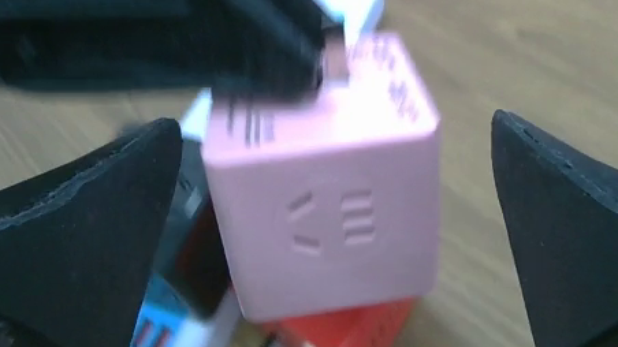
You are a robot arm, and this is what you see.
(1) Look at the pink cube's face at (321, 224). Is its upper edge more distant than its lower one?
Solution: No.
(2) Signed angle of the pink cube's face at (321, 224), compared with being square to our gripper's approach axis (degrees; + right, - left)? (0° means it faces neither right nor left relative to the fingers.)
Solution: 9
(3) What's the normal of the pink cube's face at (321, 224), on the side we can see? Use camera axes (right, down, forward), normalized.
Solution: [0.07, 0.63, -0.77]
